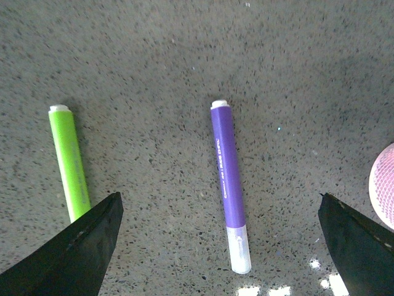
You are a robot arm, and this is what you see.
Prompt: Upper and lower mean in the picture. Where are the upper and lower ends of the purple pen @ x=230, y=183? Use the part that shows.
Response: x=218, y=100 and x=243, y=273

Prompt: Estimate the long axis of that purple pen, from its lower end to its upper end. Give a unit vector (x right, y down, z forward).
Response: (-0.14, -0.99, 0.02)

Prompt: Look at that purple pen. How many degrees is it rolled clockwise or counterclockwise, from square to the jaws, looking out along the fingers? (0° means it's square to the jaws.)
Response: 11 deg counterclockwise

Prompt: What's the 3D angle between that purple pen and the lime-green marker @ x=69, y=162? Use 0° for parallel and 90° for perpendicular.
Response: 3 deg

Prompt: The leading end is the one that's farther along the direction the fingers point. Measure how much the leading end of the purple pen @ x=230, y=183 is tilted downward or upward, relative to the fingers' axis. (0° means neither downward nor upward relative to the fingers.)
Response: 60 deg upward

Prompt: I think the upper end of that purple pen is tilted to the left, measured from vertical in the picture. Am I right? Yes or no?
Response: Yes

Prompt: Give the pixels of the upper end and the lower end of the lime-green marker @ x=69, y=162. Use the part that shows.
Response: x=58, y=104 and x=81, y=219

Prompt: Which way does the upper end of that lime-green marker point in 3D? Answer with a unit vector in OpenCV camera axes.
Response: (-0.20, -0.98, 0.02)

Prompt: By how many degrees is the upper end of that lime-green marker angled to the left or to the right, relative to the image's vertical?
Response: 11 deg to the left

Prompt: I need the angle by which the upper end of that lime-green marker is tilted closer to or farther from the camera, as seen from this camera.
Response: 3 deg farther from the camera

